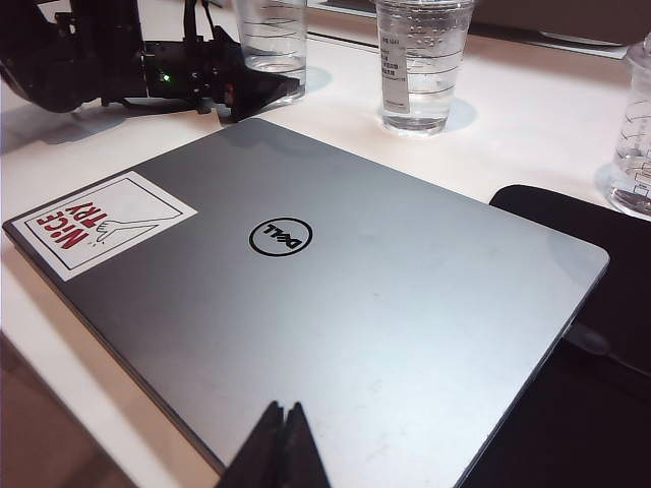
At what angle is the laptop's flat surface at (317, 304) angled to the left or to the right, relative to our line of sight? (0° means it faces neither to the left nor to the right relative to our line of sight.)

Left by 5 degrees

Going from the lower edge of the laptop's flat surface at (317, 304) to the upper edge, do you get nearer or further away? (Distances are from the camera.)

Further away

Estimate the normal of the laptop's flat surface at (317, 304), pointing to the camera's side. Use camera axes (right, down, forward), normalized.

[-0.05, -0.78, -0.63]

